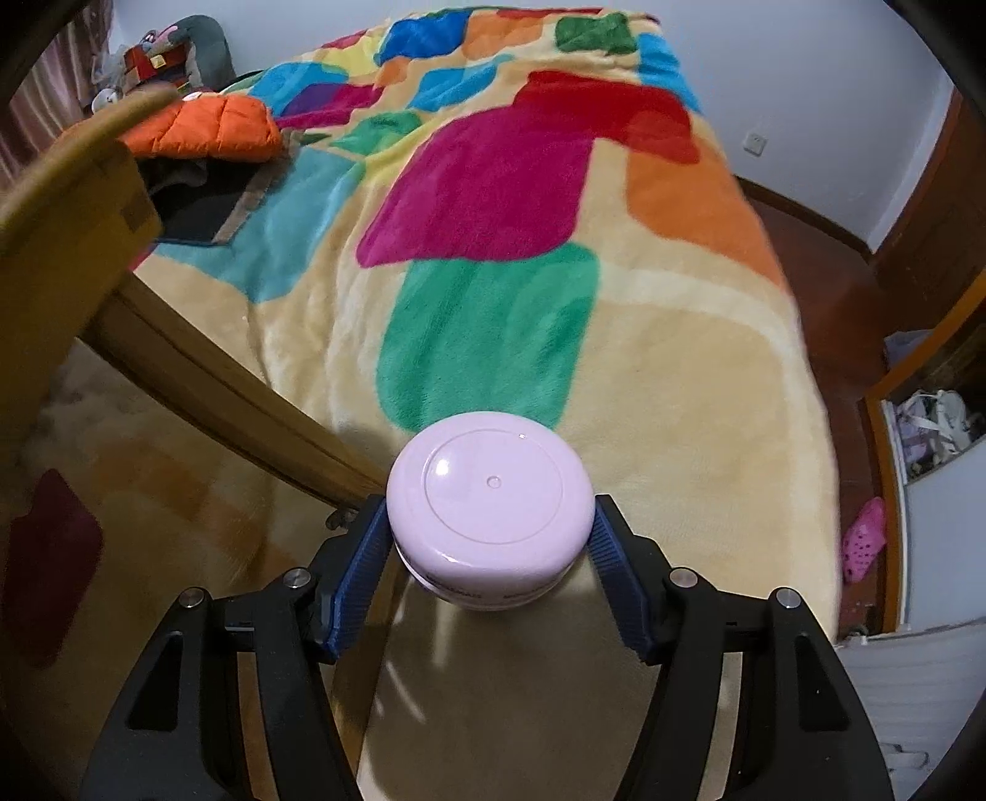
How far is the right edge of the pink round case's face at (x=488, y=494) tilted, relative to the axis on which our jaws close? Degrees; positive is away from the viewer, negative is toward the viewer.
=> 2
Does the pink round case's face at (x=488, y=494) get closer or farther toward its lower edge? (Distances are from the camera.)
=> Closer.
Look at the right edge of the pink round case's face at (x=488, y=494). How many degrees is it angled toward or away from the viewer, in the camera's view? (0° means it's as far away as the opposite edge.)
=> 3 degrees away from the viewer.
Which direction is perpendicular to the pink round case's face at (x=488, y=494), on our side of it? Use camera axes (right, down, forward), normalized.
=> x=0.06, y=-0.59, z=-0.80
